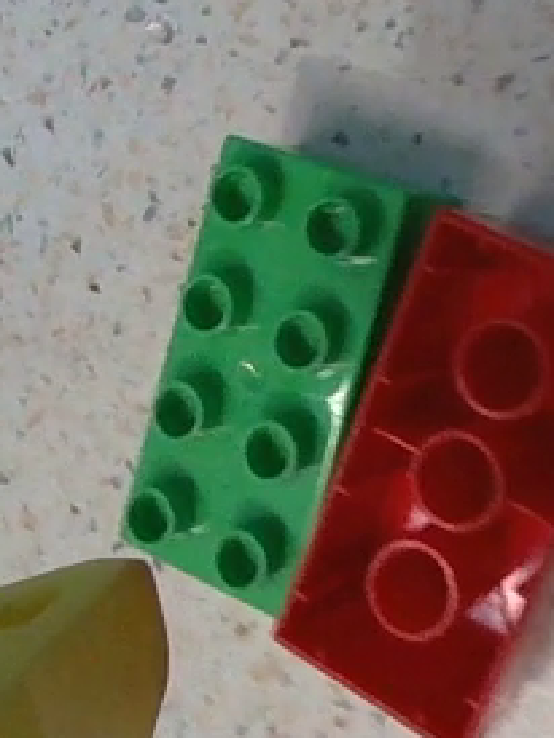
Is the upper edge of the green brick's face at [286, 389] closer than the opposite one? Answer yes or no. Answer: Yes
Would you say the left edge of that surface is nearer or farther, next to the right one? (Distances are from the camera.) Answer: Farther
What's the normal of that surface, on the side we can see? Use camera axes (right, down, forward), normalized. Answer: (-0.54, 0.11, -0.84)
